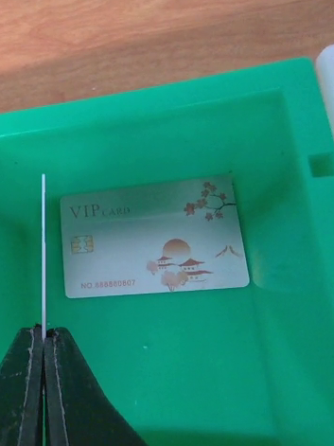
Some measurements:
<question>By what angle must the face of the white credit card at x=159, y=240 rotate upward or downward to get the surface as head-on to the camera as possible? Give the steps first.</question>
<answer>Normal (right, down, forward): x=0.03, y=-0.18, z=-0.98
Result: turn it 8° downward</answer>
